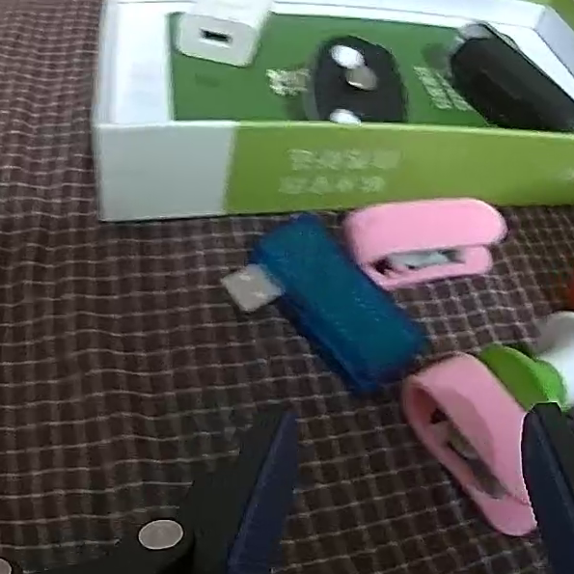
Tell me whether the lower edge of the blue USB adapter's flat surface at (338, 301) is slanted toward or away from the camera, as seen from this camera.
Toward the camera.
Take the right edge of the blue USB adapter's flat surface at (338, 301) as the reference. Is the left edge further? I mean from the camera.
No.
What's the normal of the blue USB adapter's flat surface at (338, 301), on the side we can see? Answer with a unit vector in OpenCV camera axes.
x=0.13, y=-0.54, z=-0.83
